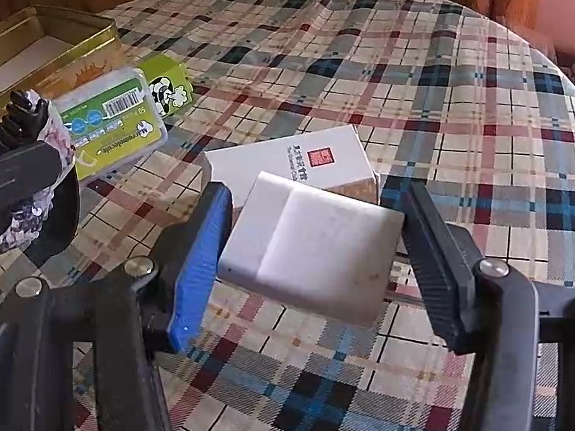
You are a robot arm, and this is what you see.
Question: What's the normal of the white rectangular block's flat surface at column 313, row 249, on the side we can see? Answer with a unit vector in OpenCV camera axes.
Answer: [-0.05, -0.35, -0.93]

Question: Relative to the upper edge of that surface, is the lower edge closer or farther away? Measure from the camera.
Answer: Closer

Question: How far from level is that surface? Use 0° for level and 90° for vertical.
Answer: 20°

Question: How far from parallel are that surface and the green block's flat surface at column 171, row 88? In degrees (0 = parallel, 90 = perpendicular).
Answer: 72°

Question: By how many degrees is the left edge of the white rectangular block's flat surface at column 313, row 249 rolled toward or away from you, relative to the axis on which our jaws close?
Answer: 0°

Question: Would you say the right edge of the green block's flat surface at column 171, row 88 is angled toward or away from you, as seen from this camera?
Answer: Away

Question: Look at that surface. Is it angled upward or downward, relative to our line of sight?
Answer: Down

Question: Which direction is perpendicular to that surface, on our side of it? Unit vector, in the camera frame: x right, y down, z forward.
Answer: [0.72, 0.44, -0.54]

